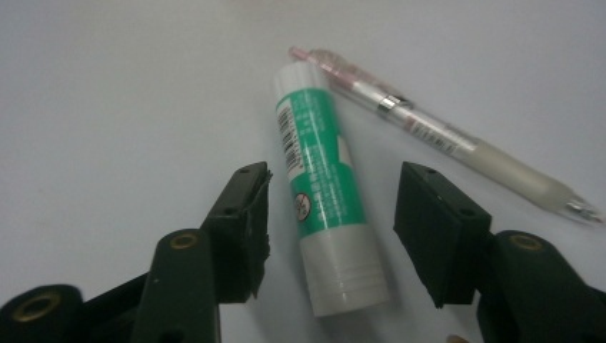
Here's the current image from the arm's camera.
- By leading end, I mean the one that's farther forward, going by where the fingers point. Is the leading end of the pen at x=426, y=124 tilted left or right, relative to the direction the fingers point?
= Left
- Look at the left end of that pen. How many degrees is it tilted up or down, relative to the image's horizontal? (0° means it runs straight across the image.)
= 30° up
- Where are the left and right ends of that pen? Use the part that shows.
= x=291, y=46 and x=599, y=226
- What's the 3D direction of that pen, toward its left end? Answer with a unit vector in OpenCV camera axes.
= (-0.77, -0.56, 0.29)
